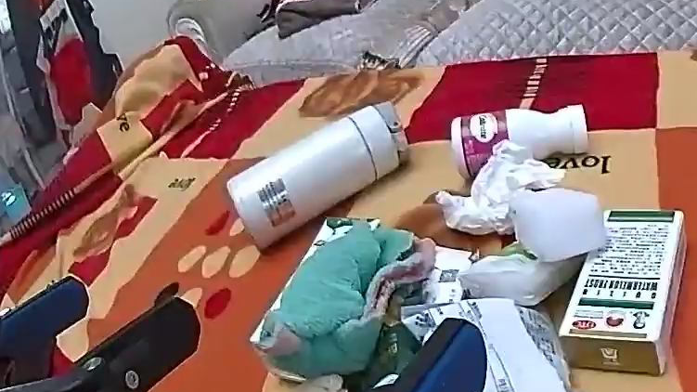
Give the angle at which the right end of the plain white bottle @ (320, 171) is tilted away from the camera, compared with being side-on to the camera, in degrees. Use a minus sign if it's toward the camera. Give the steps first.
Ends: right (403, 125); left (240, 220)
Axis, left to right (right, down, forward): x=0.86, y=-0.48, z=0.16
Result: 8
